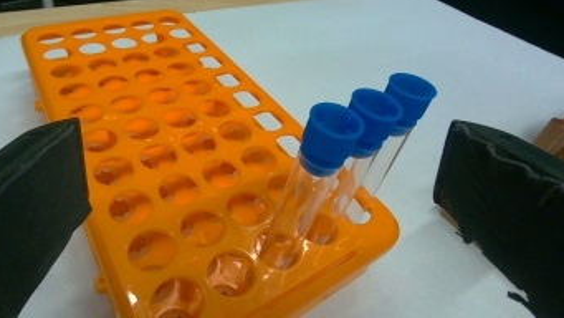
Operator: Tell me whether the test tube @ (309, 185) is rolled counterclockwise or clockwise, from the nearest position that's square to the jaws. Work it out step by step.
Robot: Ends: lower (273, 267); upper (344, 106)
Axis, upper to lower (right, down, forward): (-0.23, 0.68, 0.69)
Fingers: (-0.14, -0.40, 0.90)
Result: CW.
